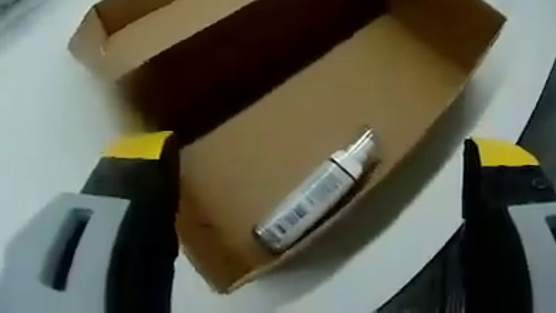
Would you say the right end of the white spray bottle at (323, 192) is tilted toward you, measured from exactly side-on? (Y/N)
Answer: N
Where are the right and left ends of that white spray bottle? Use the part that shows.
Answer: (377, 134) and (264, 244)
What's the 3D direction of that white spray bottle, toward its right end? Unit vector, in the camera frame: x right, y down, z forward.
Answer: (0.73, -0.65, 0.20)
